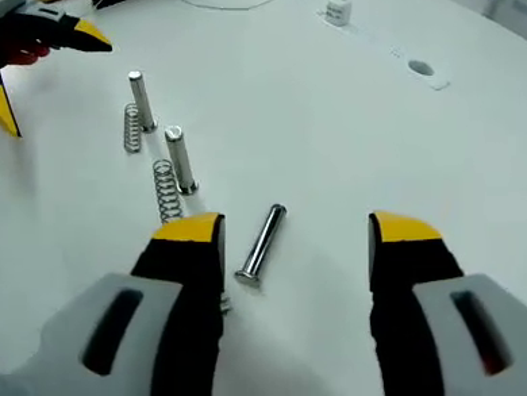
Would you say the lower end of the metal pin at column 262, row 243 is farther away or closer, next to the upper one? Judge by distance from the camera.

closer

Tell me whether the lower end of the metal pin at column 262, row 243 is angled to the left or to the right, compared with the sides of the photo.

left

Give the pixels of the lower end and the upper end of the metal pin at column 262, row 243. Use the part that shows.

column 244, row 282 and column 280, row 204

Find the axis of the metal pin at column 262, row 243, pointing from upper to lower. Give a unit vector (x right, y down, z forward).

[-0.37, 0.74, -0.56]

